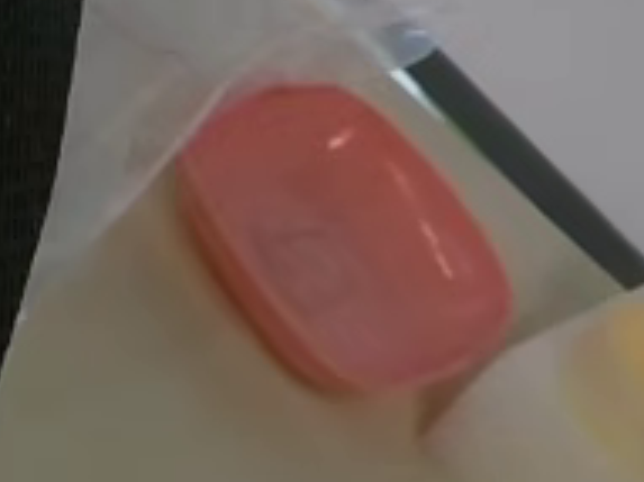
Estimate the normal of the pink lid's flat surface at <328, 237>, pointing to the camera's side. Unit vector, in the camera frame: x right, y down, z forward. x=0.67, y=-0.53, z=-0.52
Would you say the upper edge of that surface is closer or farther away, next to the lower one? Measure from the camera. farther away
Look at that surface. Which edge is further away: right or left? right
